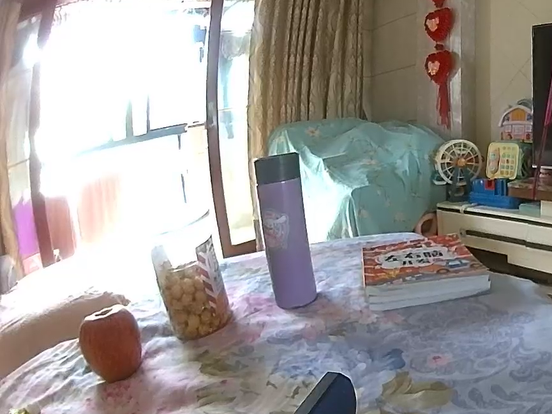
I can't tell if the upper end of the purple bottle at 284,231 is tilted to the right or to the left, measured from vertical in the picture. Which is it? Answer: to the left
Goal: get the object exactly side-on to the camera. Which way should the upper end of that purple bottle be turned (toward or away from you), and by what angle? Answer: turn it 11 degrees away from me
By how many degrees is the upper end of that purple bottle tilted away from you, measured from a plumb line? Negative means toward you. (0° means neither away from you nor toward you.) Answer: 2
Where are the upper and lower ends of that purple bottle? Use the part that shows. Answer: 275,155 and 299,307
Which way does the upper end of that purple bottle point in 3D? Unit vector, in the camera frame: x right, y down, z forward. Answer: (-0.16, -0.98, -0.12)
